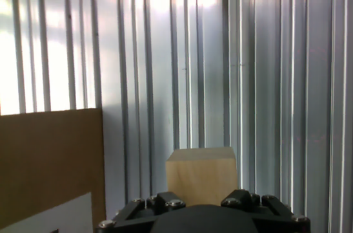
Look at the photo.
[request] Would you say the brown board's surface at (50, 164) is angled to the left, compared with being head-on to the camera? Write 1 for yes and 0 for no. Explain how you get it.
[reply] Normal (right, down, forward): [0.88, 0.02, -0.47]
Result: 0
